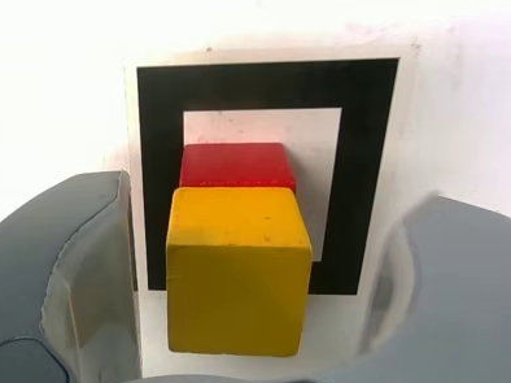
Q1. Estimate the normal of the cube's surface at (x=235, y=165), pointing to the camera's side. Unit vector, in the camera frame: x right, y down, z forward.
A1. x=0.04, y=-0.91, z=-0.40

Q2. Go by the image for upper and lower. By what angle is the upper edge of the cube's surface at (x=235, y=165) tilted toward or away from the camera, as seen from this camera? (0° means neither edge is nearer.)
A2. away from the camera by 69 degrees

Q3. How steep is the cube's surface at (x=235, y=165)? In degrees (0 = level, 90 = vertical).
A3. 90 degrees

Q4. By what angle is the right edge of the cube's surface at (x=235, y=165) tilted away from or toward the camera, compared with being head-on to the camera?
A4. away from the camera by 3 degrees

